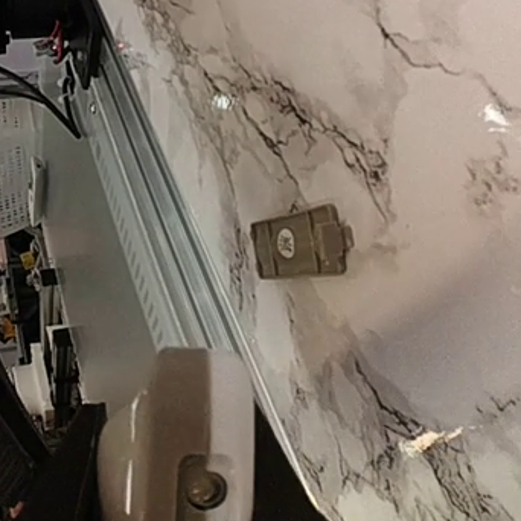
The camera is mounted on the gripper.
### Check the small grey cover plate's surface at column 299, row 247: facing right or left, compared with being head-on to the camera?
Left.

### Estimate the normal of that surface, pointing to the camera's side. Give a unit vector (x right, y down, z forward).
[-0.86, 0.17, -0.48]

